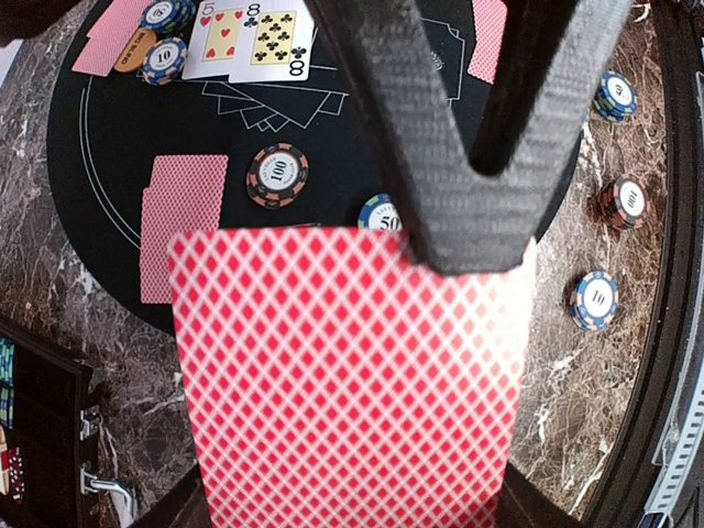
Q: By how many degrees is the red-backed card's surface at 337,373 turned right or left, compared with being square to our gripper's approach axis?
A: left by 2 deg
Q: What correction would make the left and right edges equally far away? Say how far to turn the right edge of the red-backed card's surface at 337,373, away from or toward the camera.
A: turn it away from the camera by 3 deg
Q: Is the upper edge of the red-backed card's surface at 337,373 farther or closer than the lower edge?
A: closer
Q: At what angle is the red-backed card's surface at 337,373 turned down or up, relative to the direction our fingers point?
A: up by 14 deg
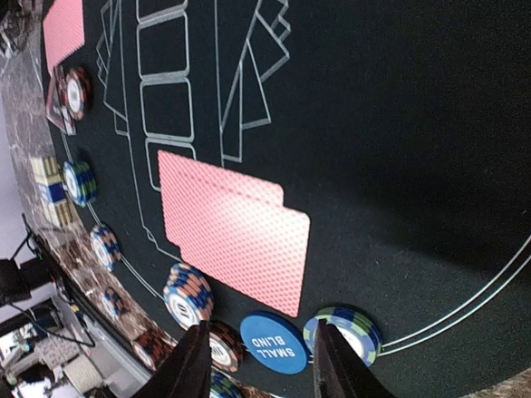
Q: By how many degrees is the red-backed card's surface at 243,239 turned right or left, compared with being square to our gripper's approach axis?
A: left by 34 deg
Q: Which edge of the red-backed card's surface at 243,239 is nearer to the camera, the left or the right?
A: right
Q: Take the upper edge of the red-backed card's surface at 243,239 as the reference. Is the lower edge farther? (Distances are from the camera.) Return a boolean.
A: true
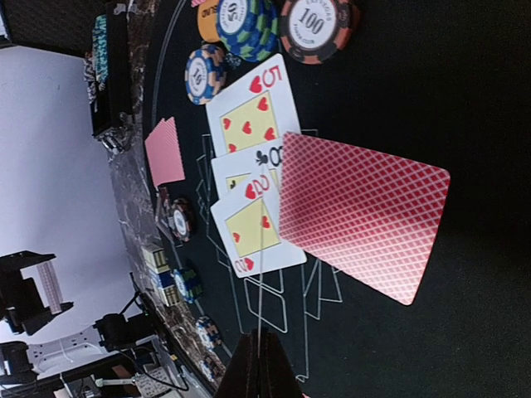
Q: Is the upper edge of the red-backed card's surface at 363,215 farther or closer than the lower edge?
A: closer
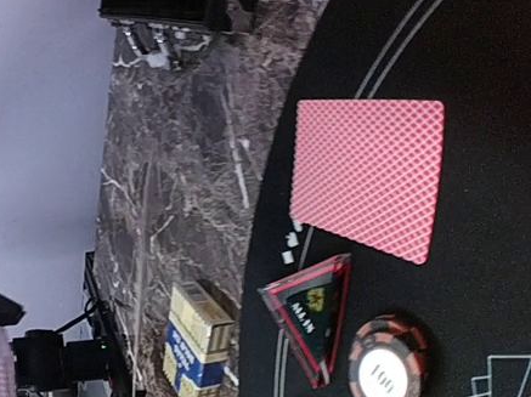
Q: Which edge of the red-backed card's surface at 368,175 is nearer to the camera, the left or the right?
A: right
